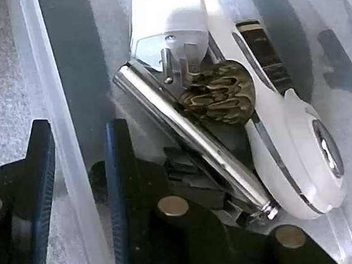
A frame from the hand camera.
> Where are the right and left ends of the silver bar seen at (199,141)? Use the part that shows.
(276,214) and (121,66)
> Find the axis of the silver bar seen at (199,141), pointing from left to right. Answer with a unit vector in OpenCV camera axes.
[0.72, 0.69, -0.04]
